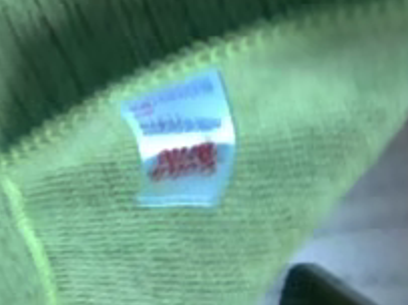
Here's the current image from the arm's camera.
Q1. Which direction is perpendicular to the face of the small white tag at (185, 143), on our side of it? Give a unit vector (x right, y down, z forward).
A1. (-0.10, 0.50, -0.86)

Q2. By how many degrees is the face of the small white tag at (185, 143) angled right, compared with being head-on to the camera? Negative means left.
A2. -8

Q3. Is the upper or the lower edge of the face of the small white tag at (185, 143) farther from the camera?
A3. lower

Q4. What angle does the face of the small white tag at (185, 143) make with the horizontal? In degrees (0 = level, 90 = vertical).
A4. 4 degrees

